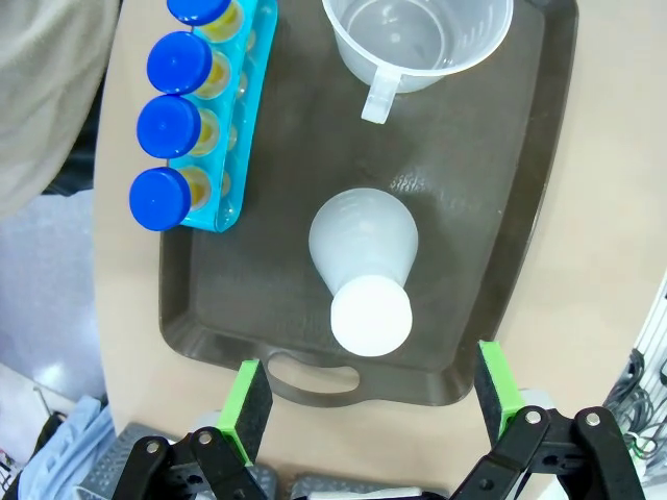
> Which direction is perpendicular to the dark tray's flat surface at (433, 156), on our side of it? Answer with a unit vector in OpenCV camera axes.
(-0.05, 0.30, -0.95)
